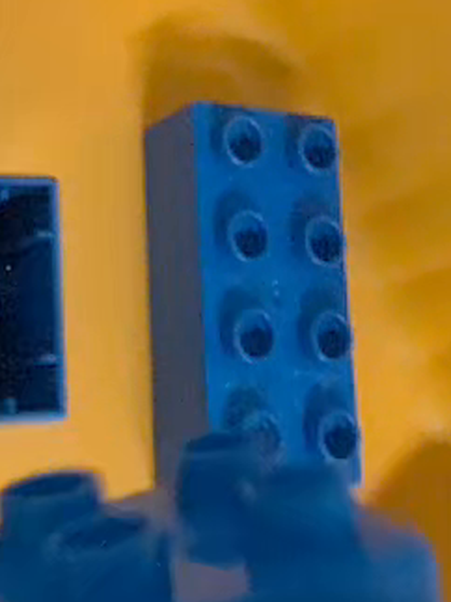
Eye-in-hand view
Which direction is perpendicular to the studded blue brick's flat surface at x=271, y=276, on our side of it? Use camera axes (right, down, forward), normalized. [0.33, -0.12, -0.94]
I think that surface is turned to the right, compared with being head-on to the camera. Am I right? Yep.
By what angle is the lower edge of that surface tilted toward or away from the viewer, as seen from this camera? 8° toward the viewer.
